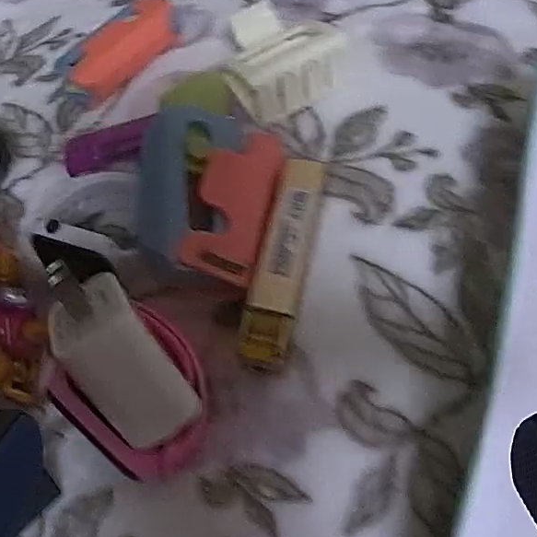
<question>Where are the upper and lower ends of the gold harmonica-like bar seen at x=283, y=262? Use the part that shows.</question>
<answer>x=309, y=159 and x=257, y=365</answer>
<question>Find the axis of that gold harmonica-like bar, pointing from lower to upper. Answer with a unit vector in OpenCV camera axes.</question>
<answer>(0.24, -0.89, 0.40)</answer>
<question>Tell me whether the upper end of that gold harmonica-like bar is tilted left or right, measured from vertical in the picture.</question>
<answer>Right</answer>
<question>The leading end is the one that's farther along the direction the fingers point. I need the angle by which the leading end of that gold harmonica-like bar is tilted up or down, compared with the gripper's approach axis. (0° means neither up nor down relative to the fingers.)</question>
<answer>Up by 49 degrees</answer>
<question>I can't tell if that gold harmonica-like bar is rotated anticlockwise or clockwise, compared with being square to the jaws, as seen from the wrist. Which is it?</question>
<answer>Clockwise</answer>
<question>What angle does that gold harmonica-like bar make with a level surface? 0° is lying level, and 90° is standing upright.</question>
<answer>1 degree</answer>
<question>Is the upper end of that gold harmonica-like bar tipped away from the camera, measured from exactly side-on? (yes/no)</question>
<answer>Yes</answer>
